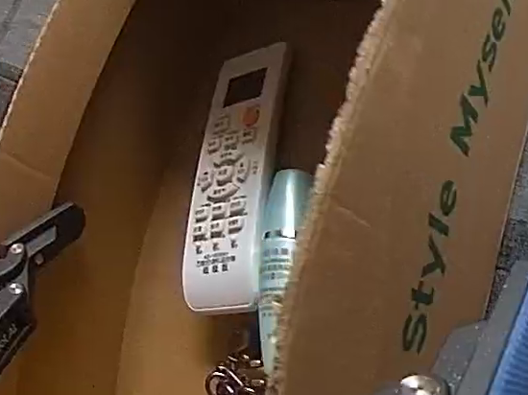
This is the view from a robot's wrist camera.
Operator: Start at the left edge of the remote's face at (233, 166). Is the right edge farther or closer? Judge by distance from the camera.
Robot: closer
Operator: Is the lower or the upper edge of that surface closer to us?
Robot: lower
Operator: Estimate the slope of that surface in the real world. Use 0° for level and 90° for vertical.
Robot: 8°
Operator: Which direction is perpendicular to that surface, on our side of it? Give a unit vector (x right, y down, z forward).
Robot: [-0.62, -0.40, -0.67]
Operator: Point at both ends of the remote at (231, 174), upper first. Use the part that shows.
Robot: (263, 37) and (214, 314)
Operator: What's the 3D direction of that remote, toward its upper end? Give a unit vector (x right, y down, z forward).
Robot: [0.15, -0.90, 0.40]
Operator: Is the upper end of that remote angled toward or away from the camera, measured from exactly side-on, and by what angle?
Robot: away by 27°
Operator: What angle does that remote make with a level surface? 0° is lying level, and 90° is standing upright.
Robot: 8°
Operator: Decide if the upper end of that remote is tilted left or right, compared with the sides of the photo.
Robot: right
